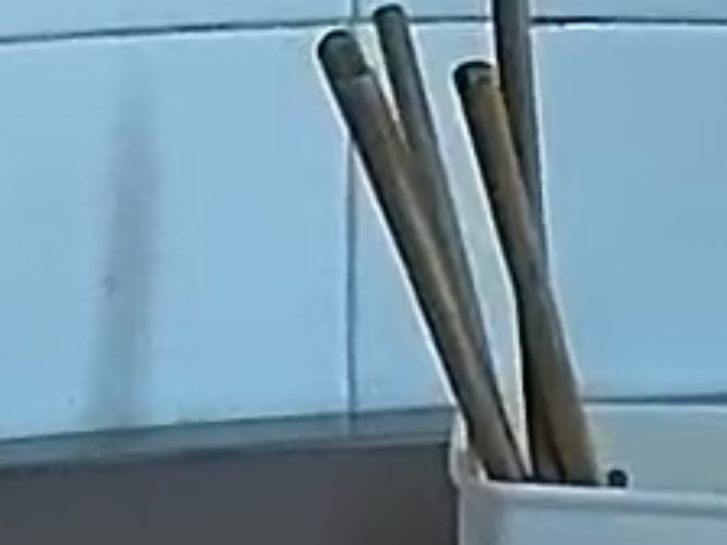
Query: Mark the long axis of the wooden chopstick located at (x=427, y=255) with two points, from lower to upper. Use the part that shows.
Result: (x=512, y=484) and (x=343, y=26)
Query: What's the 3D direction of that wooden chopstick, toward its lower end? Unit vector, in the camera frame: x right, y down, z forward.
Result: x=0.33, y=0.83, z=0.45
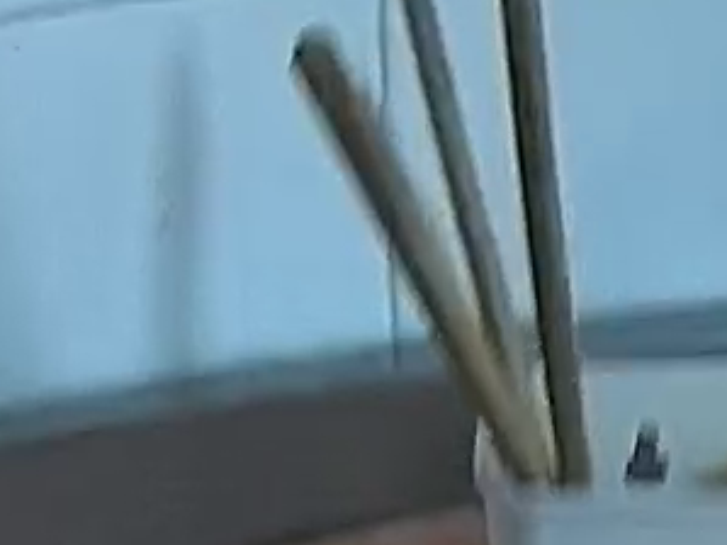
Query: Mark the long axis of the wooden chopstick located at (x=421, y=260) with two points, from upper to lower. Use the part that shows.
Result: (x=307, y=33) and (x=540, y=486)
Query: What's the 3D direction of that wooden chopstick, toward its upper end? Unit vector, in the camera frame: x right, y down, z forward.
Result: x=-0.43, y=-0.75, z=-0.51
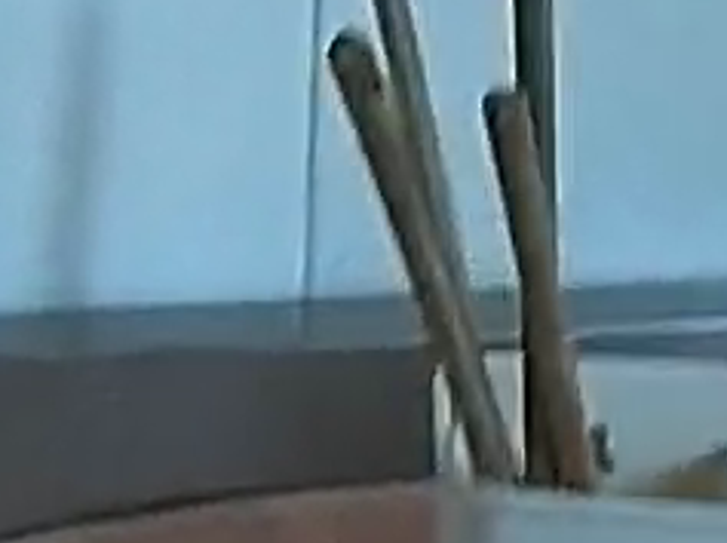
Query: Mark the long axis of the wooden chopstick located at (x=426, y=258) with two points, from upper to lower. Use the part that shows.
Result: (x=347, y=31) and (x=503, y=486)
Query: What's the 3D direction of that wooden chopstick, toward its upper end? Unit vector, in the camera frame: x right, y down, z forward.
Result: x=-0.28, y=-0.76, z=-0.59
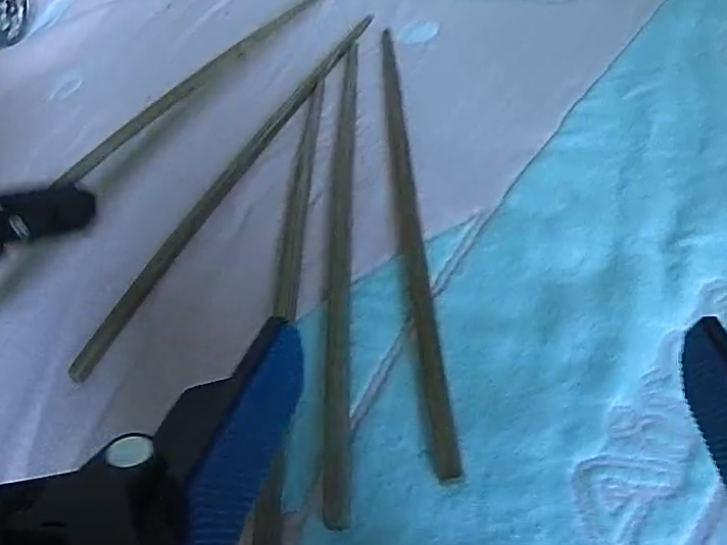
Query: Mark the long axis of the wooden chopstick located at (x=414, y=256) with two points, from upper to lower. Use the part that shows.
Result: (x=385, y=30) and (x=450, y=481)
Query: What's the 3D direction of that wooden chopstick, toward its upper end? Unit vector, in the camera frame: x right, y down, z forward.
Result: x=-0.05, y=-0.76, z=0.65
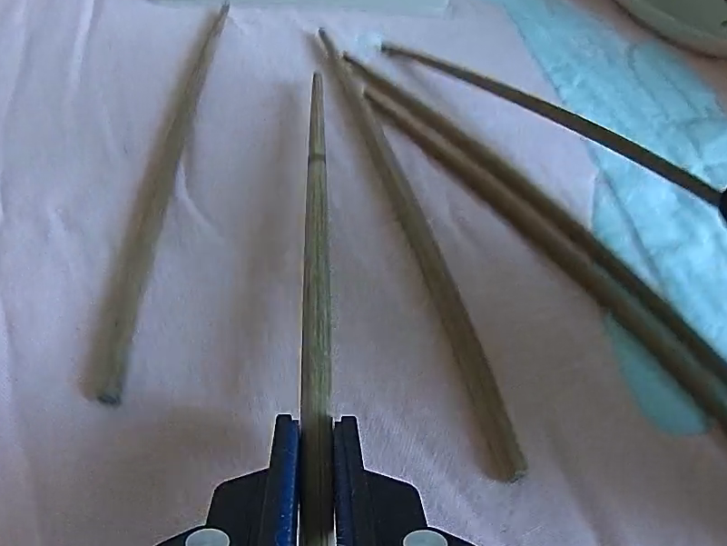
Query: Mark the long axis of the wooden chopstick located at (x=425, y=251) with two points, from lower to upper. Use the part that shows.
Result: (x=516, y=479) and (x=320, y=29)
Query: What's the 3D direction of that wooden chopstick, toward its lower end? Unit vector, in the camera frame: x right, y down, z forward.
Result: x=0.27, y=0.78, z=-0.56
